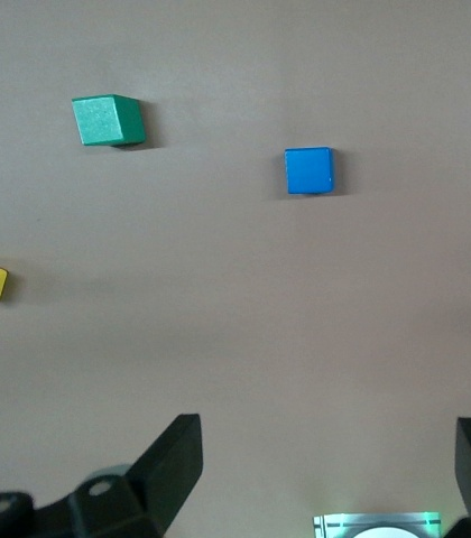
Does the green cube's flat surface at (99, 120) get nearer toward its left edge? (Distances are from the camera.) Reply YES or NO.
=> NO
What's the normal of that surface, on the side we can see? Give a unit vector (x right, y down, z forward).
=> [-0.27, 0.29, -0.92]
